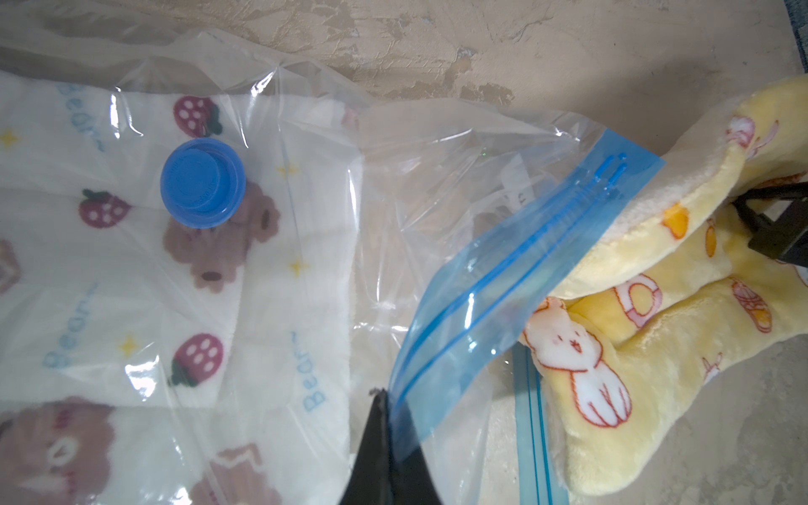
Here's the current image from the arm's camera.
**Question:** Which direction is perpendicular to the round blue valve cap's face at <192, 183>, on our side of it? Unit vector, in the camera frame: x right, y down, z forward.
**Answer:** (0.13, -0.13, -0.98)

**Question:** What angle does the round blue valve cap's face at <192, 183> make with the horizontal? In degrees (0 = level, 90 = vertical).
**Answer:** 5 degrees

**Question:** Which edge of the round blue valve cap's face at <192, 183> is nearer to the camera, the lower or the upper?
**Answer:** Lower

